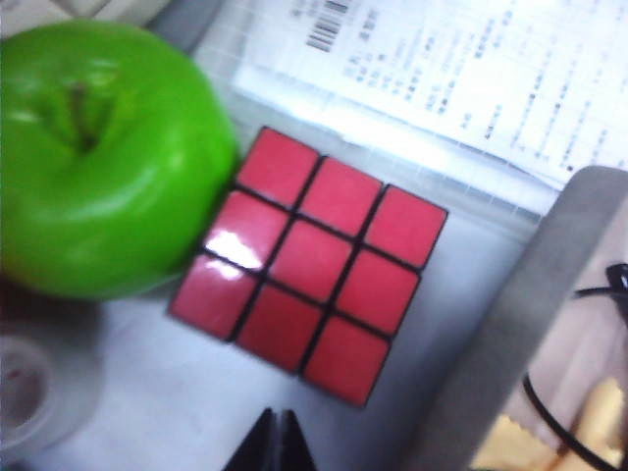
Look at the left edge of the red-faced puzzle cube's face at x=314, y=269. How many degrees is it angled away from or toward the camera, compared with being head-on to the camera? 0°
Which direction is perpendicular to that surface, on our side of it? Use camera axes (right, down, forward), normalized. x=0.00, y=-0.15, z=-0.99
